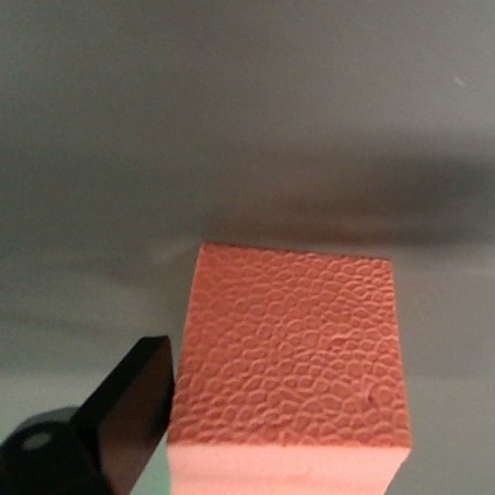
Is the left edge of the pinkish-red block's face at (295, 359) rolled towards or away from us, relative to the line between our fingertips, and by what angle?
towards by 13°
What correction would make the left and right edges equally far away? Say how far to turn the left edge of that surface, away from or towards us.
turn it away from us by 8°
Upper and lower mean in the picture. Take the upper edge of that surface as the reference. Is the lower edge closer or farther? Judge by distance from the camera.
closer
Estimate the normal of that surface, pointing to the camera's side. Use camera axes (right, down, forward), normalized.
x=0.07, y=-0.67, z=-0.74
